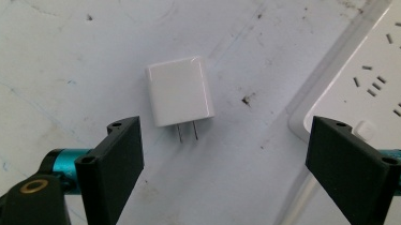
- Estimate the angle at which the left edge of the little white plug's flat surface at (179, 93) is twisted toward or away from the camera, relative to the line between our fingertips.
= Away by 1 deg.
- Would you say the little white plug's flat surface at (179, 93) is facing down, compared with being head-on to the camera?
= No.
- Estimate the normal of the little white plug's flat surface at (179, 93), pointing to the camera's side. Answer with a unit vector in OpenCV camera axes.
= (-0.04, -0.12, -0.99)
